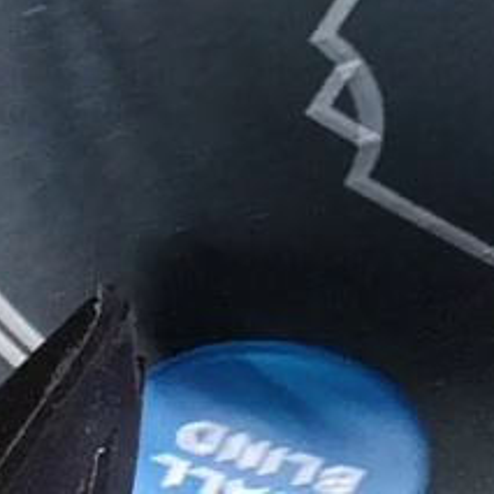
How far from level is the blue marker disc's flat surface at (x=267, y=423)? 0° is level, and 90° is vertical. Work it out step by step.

Normal (right, down, forward): (-0.07, 0.44, -0.90)
Up: (-0.10, 0.45, -0.89)
Result: 2°

